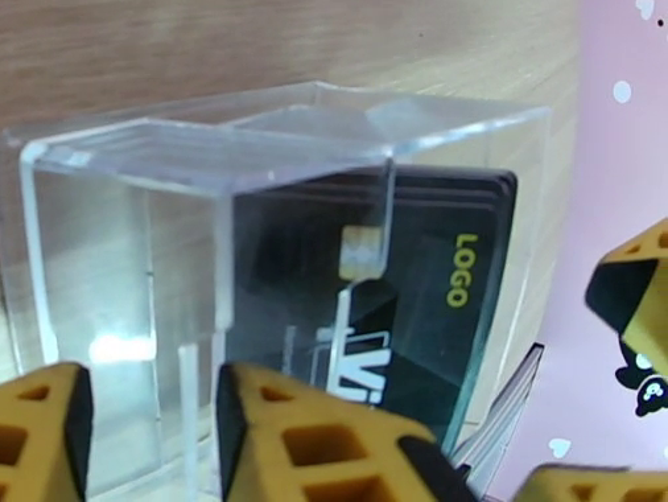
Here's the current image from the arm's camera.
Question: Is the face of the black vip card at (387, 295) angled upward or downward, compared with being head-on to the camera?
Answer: Down

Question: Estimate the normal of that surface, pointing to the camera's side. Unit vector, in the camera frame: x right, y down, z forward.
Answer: [-0.07, 0.36, -0.93]

